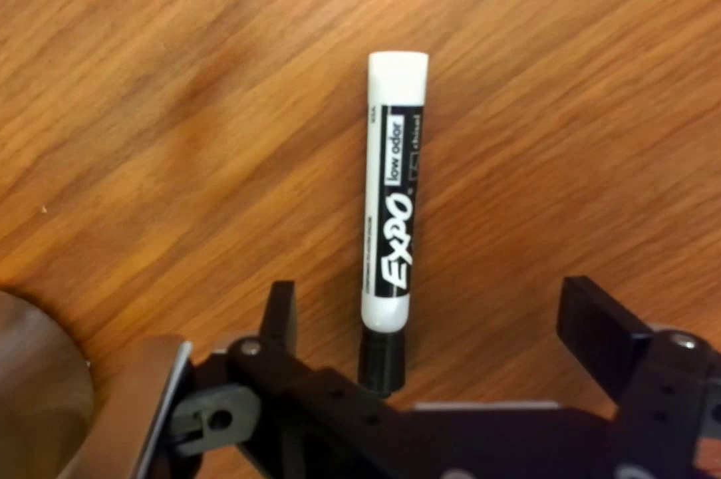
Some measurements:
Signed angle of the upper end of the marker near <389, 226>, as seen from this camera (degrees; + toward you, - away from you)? 20
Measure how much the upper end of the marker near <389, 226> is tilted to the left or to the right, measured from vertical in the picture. 4° to the right
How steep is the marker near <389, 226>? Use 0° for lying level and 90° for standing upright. 2°
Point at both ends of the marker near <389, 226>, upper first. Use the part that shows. <400, 51> and <378, 396>
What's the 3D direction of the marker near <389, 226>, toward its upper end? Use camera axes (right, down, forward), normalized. [0.04, -0.94, -0.33]
